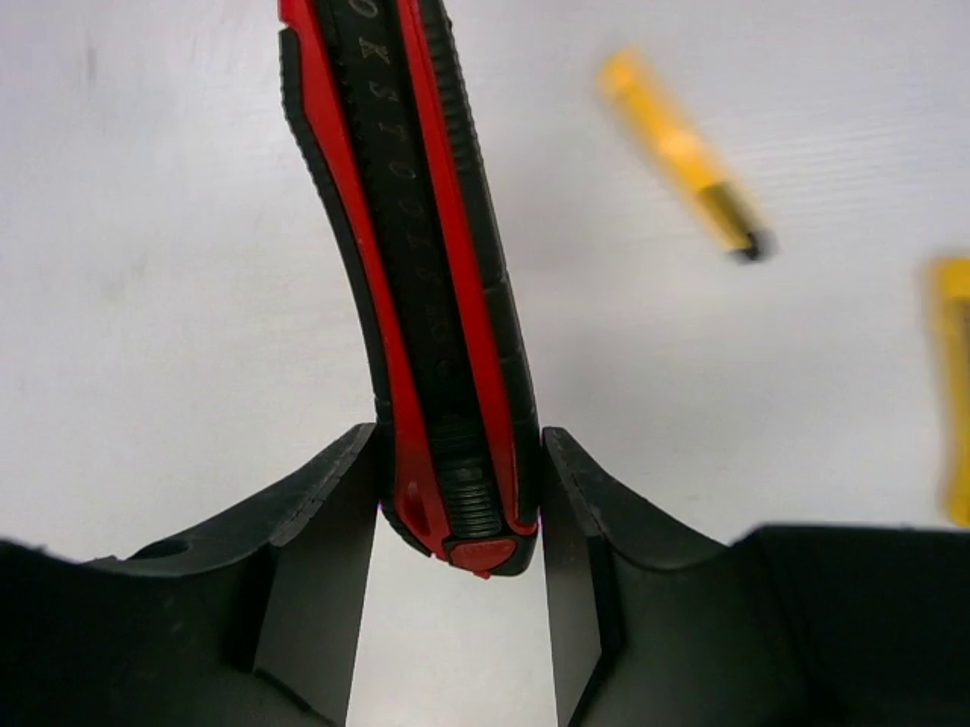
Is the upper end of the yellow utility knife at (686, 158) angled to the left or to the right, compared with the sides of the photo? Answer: left
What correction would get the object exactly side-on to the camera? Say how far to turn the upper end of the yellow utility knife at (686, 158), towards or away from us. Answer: turn it 9° away from us
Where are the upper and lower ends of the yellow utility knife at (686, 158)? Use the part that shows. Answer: (611, 56) and (759, 258)
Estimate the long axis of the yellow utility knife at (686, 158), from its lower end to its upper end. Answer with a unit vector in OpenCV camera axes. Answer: [-0.65, -0.73, -0.20]
